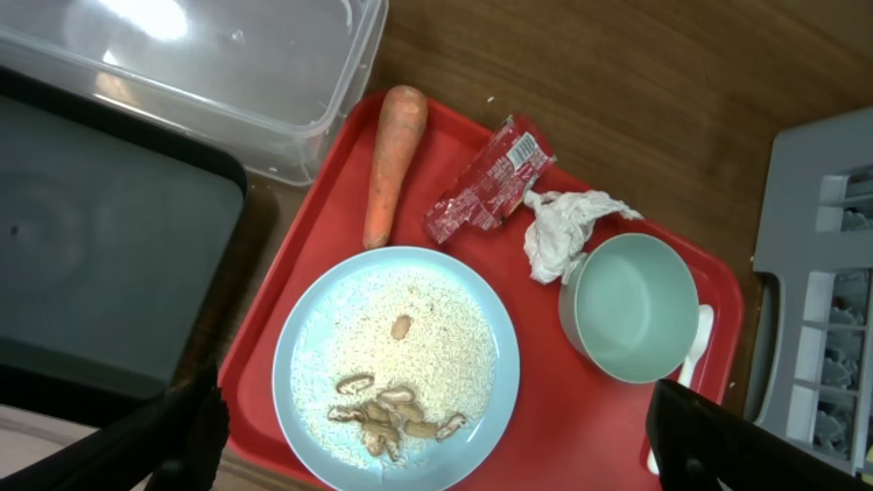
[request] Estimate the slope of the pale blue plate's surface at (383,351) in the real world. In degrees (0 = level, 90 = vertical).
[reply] 2 degrees
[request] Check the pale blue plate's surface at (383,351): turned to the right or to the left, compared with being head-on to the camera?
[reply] right
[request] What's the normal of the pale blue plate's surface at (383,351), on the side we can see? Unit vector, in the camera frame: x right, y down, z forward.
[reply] (0.26, -0.10, -0.96)
